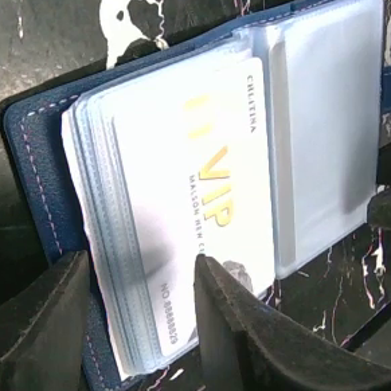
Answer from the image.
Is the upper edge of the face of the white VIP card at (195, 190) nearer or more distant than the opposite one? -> Nearer.
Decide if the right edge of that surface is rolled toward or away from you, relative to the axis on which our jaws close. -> Away from me.
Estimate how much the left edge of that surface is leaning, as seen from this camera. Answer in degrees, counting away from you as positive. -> -43
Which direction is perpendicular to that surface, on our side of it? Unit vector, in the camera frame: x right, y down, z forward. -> [0.65, 0.28, -0.70]
